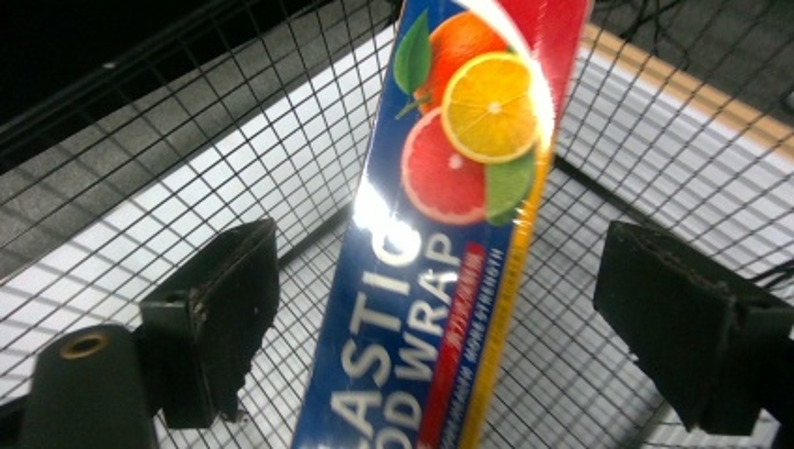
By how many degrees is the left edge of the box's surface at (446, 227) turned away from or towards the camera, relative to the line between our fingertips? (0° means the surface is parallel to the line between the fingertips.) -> 6° away
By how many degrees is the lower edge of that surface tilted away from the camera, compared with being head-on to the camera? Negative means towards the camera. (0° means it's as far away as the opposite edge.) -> -3
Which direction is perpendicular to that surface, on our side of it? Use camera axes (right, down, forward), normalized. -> x=-0.10, y=-0.06, z=-0.99
